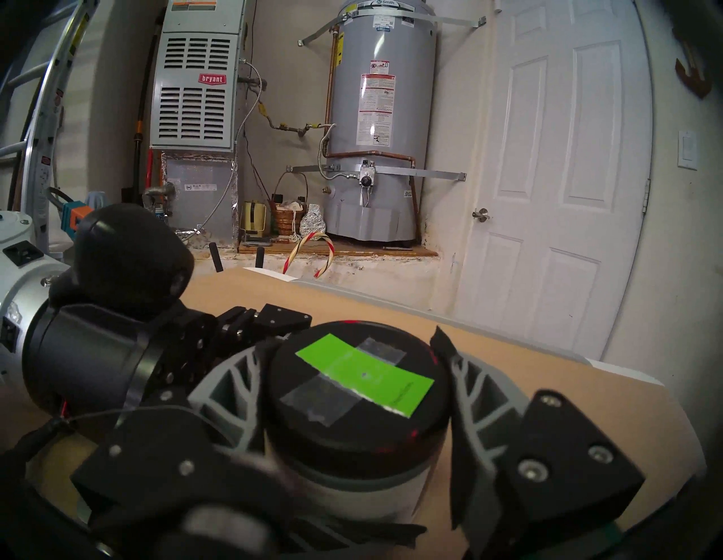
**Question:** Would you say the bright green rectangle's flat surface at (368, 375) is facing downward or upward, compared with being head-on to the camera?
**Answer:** up

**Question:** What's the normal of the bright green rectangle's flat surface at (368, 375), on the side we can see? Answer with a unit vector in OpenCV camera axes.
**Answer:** [0.03, -0.89, -0.46]

